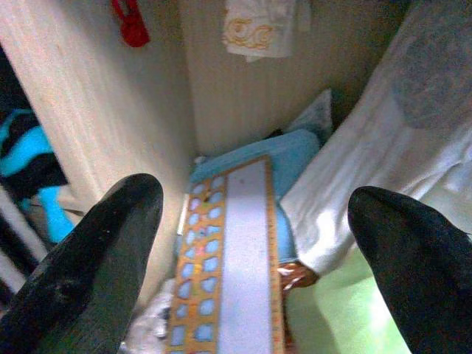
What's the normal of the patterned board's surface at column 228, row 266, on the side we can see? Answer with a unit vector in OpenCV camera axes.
x=-0.51, y=-0.57, z=-0.65
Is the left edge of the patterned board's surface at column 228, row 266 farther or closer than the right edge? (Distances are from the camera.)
farther
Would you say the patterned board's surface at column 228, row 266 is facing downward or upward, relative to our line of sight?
upward
